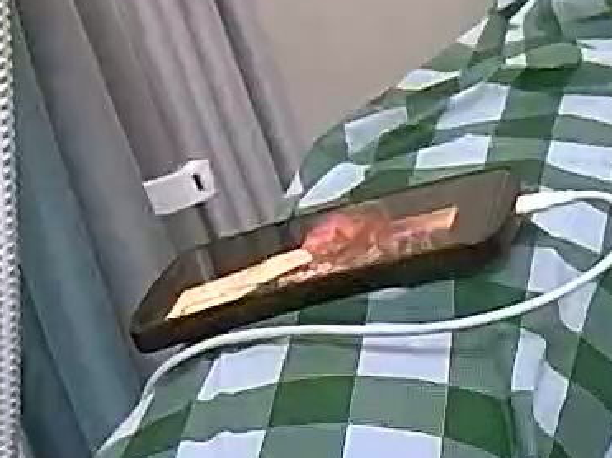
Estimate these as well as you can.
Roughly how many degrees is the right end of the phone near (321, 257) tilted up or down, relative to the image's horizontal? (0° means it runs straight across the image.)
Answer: 16° up
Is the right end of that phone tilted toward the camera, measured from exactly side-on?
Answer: yep
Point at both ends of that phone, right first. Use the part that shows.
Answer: (521, 206) and (126, 320)
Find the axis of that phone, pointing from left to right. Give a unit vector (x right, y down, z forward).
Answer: x=0.93, y=-0.23, z=-0.28
